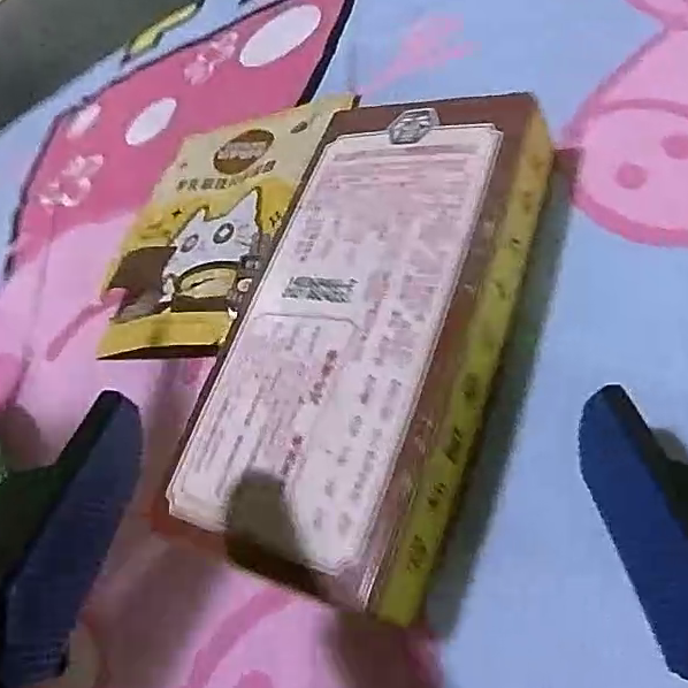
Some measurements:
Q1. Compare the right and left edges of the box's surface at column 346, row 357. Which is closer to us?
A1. right

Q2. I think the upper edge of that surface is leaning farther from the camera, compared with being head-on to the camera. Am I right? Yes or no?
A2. yes

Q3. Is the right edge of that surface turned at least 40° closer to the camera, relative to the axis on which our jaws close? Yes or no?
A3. no

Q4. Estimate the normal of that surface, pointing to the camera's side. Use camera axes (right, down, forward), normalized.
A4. [-0.48, -0.47, -0.74]

